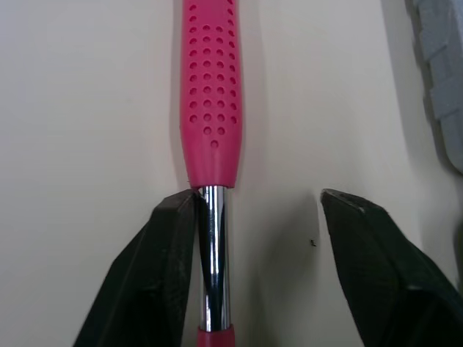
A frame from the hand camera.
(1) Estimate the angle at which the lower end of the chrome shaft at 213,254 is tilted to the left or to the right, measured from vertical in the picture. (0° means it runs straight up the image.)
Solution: Right by 2 deg.
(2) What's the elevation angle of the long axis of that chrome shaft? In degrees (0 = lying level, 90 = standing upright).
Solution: 5 deg.
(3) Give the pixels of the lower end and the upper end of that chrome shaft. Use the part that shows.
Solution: 216,331 and 211,186
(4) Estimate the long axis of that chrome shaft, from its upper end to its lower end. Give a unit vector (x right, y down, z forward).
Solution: [0.04, 0.99, -0.09]
